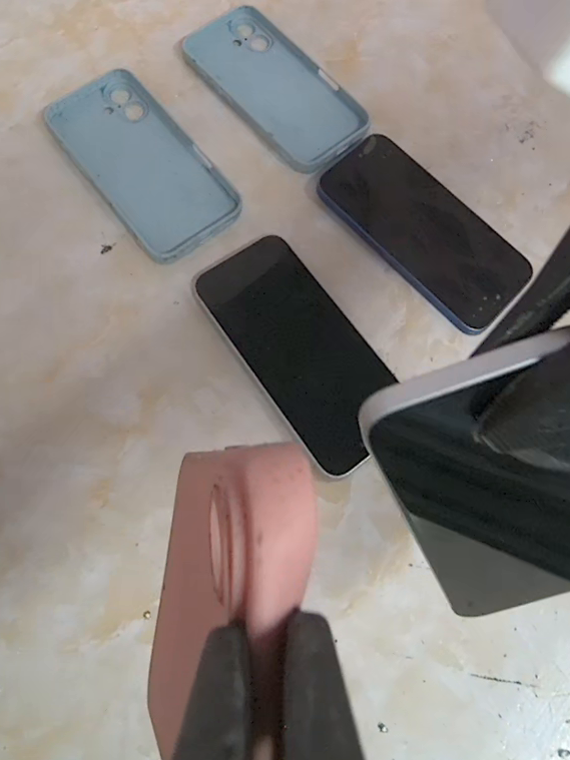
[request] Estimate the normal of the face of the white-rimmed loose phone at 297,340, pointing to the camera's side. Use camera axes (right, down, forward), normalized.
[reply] [0.11, -0.40, -0.91]
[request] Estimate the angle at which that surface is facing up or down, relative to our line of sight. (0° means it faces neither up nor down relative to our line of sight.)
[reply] Up by 27°.
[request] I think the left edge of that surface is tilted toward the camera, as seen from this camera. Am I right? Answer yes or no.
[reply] Yes.
